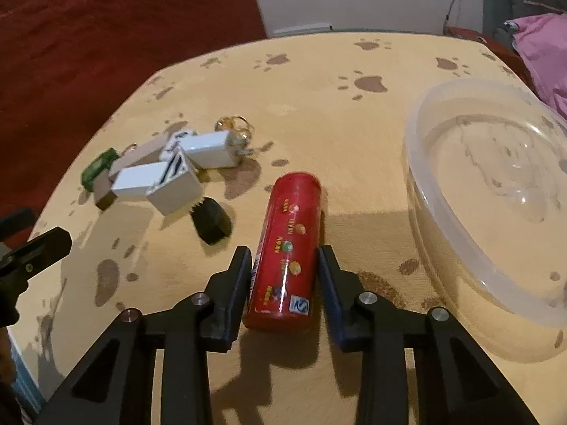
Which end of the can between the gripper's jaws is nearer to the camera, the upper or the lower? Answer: Lower
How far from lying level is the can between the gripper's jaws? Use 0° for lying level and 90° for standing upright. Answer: 4 deg
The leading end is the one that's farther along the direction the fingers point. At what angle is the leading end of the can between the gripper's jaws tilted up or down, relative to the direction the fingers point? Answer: 34 deg up
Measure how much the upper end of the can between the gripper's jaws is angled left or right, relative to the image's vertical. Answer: 7 deg right
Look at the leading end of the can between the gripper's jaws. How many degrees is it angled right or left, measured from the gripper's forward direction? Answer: 7 deg right
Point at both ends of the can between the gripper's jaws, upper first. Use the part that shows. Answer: <296, 171> and <277, 332>
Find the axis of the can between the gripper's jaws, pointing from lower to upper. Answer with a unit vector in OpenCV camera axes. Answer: (0.11, -0.81, 0.58)
